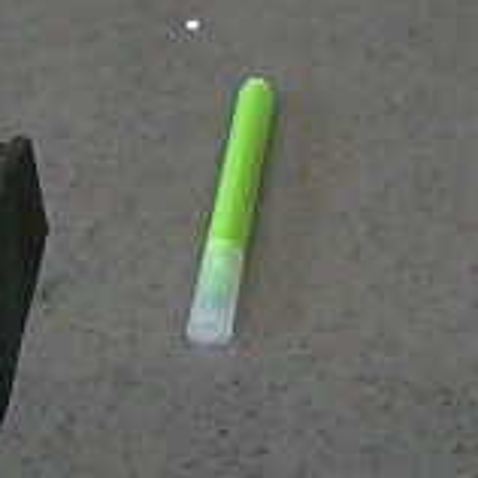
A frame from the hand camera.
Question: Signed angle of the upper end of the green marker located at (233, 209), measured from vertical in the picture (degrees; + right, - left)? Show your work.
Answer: Ends: upper (258, 79); lower (206, 344)
Result: 11

